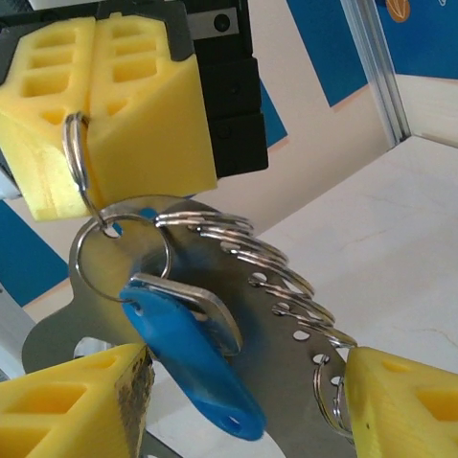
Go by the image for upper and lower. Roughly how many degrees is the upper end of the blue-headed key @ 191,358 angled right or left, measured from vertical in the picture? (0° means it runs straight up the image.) left by 40 degrees
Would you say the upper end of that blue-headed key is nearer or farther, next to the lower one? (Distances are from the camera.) nearer
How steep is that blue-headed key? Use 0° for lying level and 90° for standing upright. 81 degrees
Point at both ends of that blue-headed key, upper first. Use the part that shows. 129,283 and 258,439
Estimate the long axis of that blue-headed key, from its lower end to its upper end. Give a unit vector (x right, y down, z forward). x=-0.51, y=-0.79, z=-0.34
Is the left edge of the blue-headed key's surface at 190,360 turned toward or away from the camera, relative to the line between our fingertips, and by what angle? away by 18 degrees
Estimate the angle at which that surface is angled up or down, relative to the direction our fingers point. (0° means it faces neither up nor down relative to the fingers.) down by 7 degrees
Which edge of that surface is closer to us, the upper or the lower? upper
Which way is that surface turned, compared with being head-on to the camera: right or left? left
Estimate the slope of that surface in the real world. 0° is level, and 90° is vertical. 82 degrees
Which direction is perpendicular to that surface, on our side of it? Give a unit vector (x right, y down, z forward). x=-0.34, y=0.53, z=-0.77
